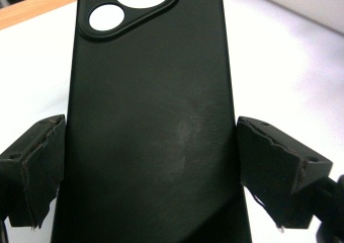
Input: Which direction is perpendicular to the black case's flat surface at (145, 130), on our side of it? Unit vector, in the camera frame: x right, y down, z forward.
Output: x=0.07, y=-0.26, z=-0.96
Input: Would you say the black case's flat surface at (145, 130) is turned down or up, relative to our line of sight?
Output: up
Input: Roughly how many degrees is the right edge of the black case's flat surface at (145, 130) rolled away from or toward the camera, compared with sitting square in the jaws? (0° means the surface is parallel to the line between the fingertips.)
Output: toward by 6 degrees
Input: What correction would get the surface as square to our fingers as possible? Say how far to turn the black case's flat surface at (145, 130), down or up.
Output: turn it down by 33 degrees
